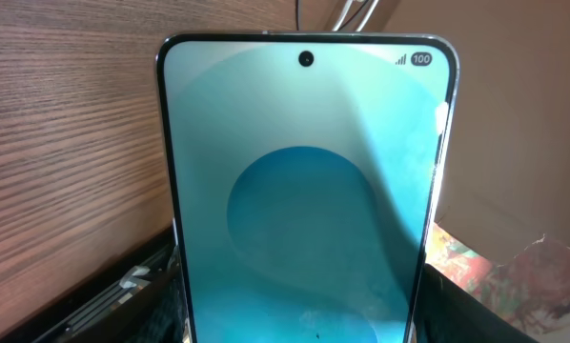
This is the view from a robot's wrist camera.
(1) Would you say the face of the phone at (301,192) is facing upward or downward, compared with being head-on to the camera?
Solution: Down
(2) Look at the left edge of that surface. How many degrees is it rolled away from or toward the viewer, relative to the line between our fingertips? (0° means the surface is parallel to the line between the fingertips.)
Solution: 1° away
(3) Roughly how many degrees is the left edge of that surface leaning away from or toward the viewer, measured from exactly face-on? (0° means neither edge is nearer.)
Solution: 1° away
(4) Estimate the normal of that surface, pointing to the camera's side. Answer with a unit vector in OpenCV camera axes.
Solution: (-0.06, 0.31, -0.95)
